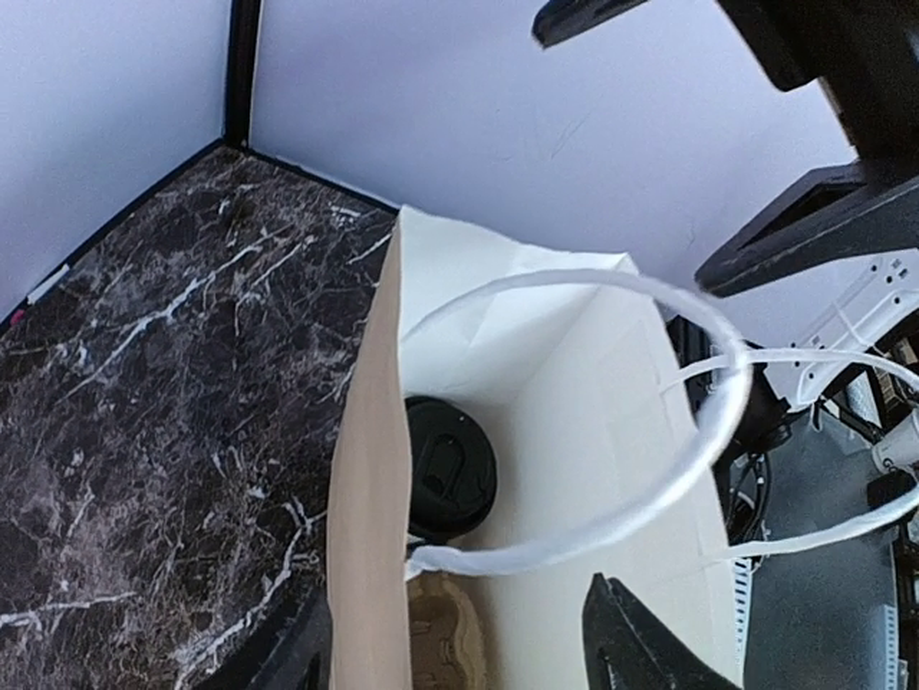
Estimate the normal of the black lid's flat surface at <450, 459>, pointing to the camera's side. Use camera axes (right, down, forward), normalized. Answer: (0.45, -0.46, -0.77)
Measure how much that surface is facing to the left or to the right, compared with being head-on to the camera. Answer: Right by 27°
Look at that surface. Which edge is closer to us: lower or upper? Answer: Lower
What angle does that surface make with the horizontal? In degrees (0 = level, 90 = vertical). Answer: 11°
